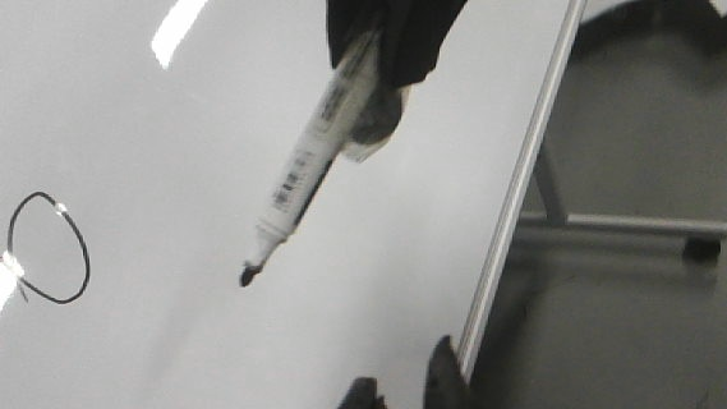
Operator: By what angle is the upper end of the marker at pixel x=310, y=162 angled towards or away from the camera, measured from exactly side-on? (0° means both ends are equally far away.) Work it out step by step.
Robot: Ends: upper x=379, y=32; lower x=244, y=286
Axis, lower to upper (right, down, forward): [0.48, -0.87, -0.04]
Result: Towards by 1°
